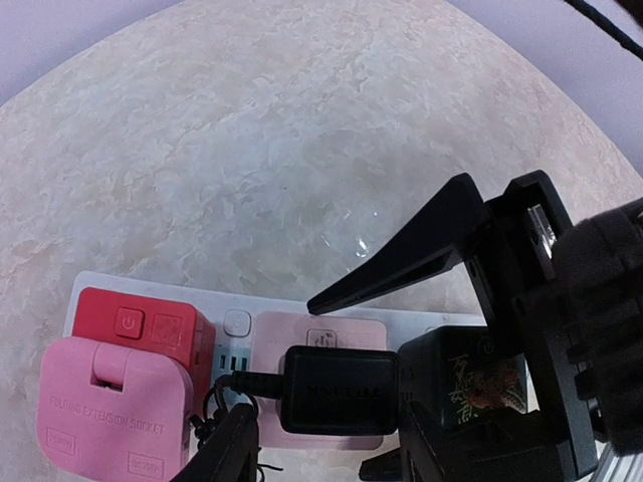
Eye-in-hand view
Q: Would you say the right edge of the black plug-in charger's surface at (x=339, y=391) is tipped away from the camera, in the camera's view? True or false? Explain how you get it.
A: Normal (right, down, forward): x=0.15, y=-0.42, z=-0.90
Result: true
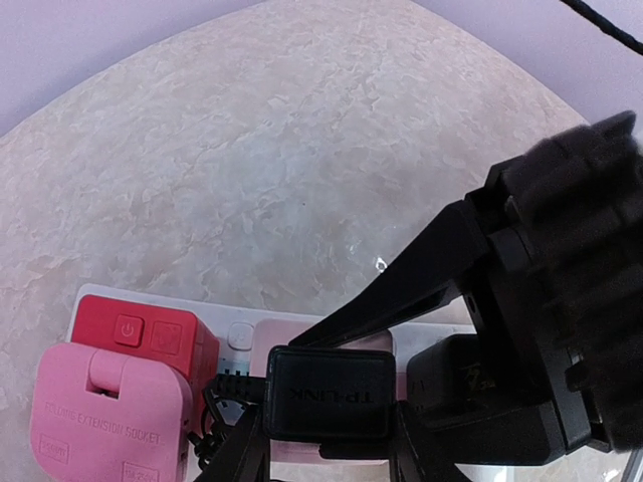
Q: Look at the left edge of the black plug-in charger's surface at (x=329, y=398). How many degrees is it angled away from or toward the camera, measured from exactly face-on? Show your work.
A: Normal (right, down, forward): x=0.01, y=-0.43, z=-0.90
Result: 2 deg toward the camera
